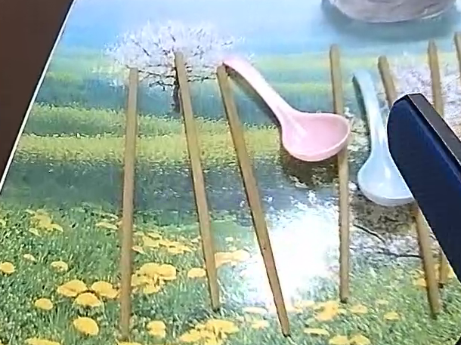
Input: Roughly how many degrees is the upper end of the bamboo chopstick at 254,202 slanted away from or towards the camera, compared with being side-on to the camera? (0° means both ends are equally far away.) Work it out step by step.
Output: Ends: upper 219,65; lower 288,336
Axis, lower to upper (right, down, forward): x=-0.19, y=-0.83, z=0.53
Result: away by 30 degrees
